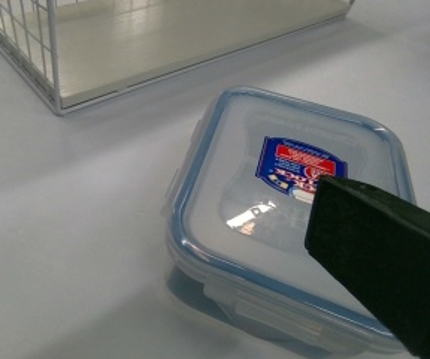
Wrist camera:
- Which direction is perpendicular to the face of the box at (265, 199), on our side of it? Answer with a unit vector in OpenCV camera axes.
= (0.27, -0.64, -0.72)
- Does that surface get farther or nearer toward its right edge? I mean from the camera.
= farther
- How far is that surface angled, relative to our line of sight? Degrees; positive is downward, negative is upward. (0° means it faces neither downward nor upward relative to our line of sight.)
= -40
